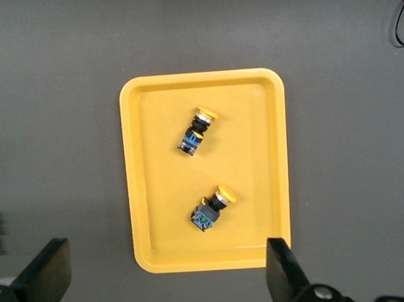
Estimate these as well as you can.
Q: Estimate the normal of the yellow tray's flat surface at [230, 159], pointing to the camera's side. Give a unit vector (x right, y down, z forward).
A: (0.02, 0.16, -0.99)
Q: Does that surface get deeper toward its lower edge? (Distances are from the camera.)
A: yes
